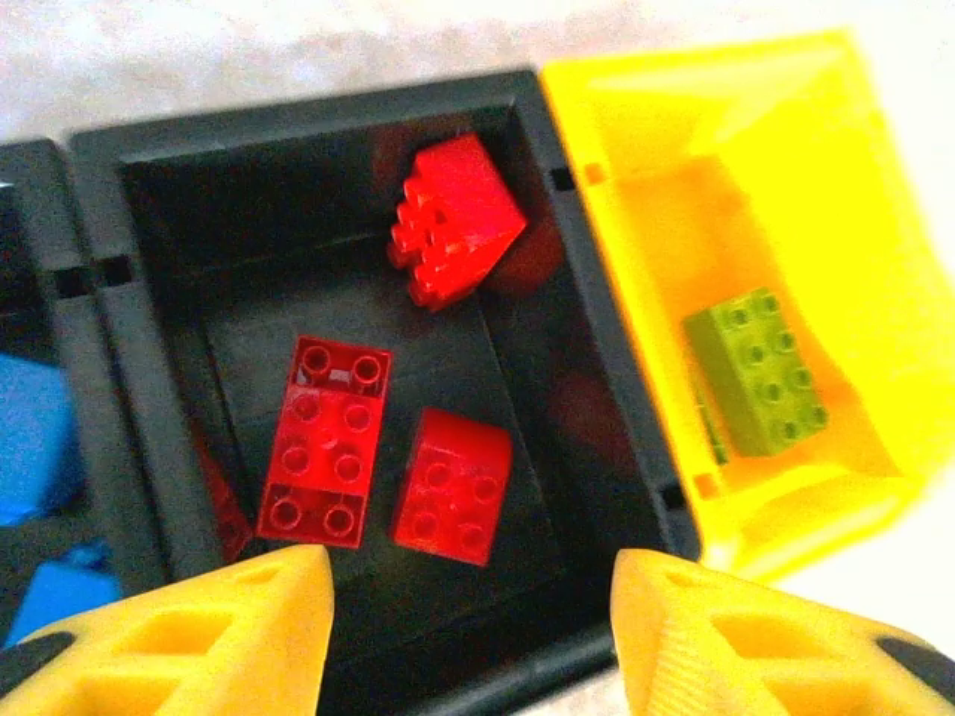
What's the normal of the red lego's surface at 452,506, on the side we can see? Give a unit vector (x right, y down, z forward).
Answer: x=0.23, y=-0.20, z=-0.95
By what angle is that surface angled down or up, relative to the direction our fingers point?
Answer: up by 37 degrees
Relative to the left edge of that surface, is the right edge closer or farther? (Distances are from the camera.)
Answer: farther
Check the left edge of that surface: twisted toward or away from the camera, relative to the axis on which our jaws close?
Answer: toward
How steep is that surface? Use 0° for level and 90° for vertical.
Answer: 2 degrees
